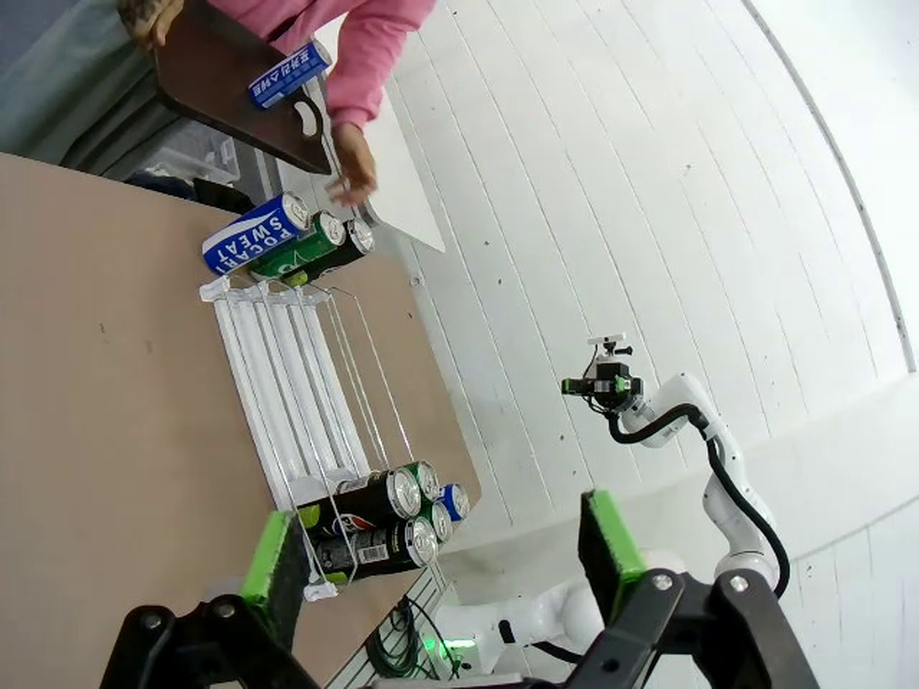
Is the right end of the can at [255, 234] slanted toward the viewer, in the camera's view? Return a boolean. true
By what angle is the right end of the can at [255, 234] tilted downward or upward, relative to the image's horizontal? upward by 28 degrees
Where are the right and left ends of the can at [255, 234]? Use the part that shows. [306, 208] and [205, 262]
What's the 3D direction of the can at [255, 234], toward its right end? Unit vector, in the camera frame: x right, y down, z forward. (0.92, -0.33, -0.22)
